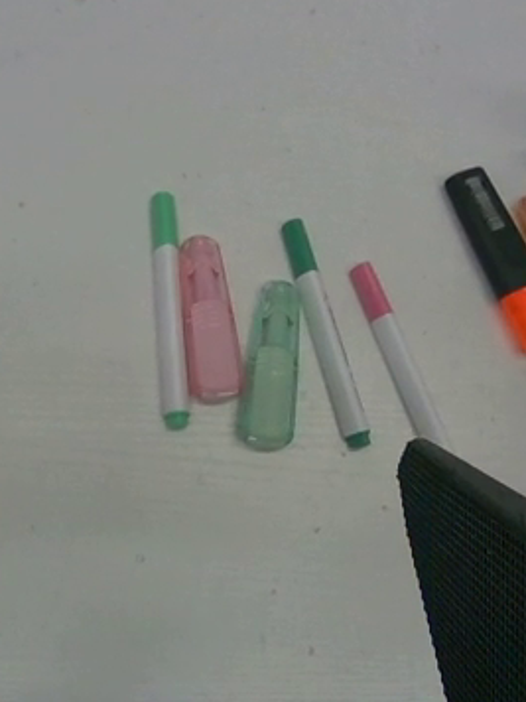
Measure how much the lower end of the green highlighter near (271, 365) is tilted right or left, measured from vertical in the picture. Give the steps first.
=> Ends: lower (263, 451); upper (279, 280)
Result: 6° left
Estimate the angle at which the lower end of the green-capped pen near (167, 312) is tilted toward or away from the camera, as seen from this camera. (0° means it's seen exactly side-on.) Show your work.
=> Ends: lower (173, 429); upper (161, 192)
Axis, upper to lower (right, down, forward): x=0.08, y=0.96, z=-0.25
Result: 18° toward
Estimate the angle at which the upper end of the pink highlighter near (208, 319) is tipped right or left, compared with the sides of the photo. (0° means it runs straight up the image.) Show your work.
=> Ends: upper (198, 235); lower (218, 403)
Result: 7° left
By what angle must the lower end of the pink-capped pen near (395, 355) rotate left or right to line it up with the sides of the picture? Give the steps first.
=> Ends: lower (433, 447); upper (358, 264)
Result: turn it 22° left
